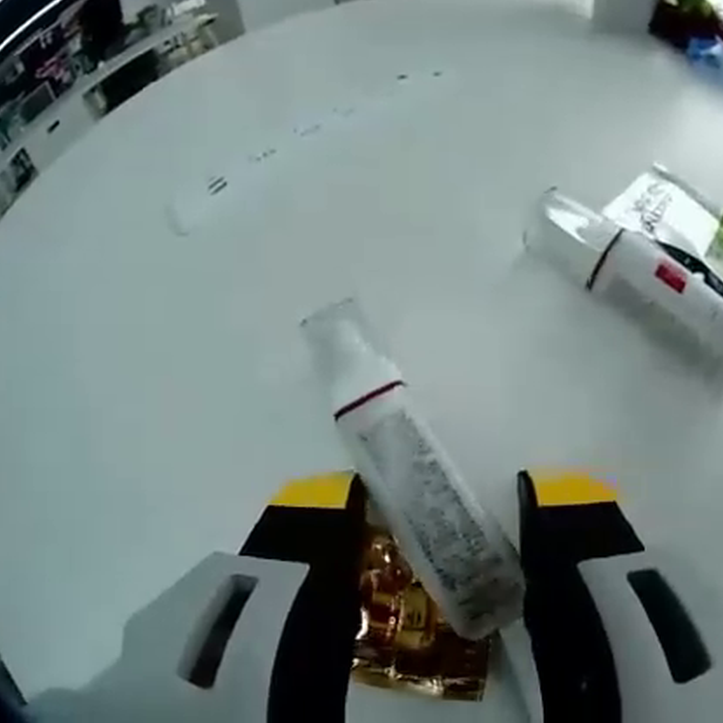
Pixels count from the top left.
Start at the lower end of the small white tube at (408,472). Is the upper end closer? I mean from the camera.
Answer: no
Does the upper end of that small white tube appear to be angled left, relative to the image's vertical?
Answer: yes
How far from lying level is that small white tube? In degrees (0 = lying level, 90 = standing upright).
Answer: 3°
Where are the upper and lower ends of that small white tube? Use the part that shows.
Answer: (323,309) and (507,624)
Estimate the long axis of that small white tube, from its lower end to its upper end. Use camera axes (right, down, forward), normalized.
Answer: x=-0.41, y=-0.77, z=0.49
